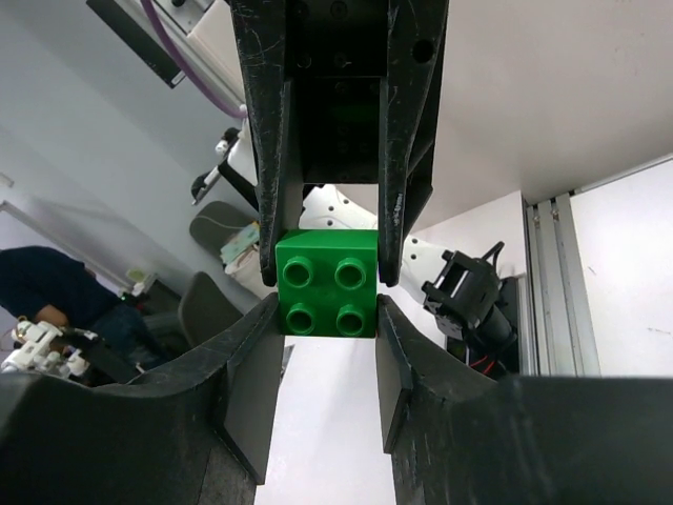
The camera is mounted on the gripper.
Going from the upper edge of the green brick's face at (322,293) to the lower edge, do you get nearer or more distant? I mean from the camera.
more distant

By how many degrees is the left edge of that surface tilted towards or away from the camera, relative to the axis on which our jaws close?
away from the camera by 3°

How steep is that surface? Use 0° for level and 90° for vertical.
71°

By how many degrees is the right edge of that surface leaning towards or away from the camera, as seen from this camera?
towards the camera by 7°

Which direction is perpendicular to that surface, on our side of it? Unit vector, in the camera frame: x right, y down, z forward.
[-0.09, 0.24, -0.97]

